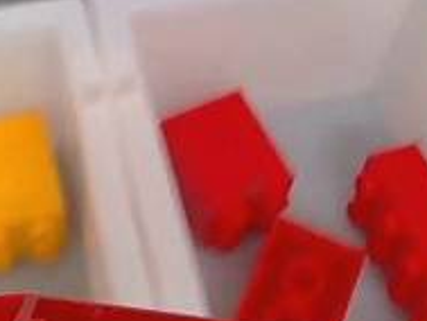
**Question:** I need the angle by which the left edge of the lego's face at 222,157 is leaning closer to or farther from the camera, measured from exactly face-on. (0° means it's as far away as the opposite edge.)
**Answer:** Closer by 9 deg

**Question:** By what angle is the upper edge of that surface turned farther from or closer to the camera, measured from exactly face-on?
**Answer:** Farther by 26 deg

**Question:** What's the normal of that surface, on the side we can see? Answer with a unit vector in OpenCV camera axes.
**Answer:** (0.14, -0.42, -0.89)

